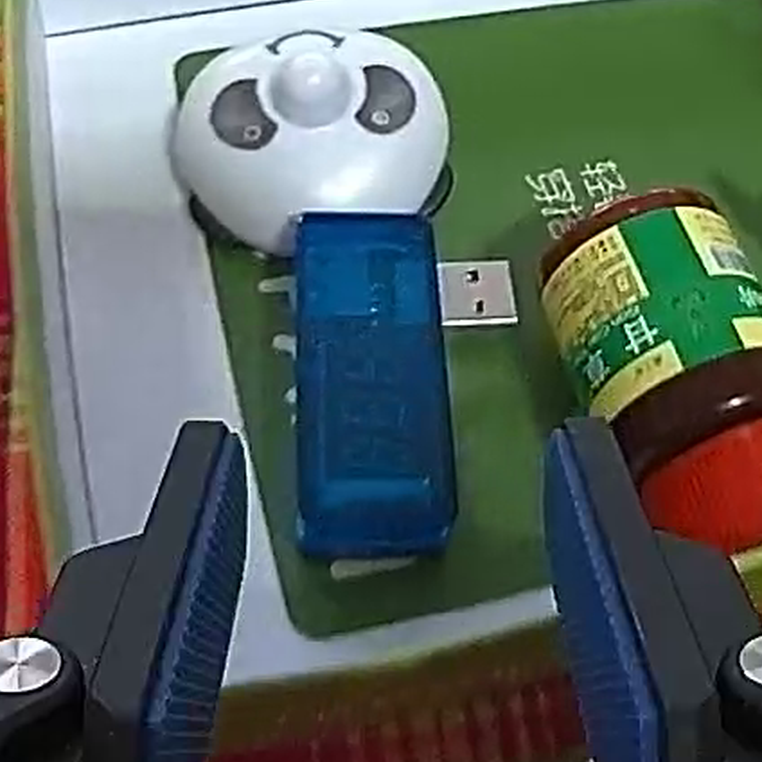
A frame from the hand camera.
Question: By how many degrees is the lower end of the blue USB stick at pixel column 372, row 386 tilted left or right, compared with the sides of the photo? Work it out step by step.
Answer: Ends: lower column 372, row 560; upper column 371, row 211
Result: 0°

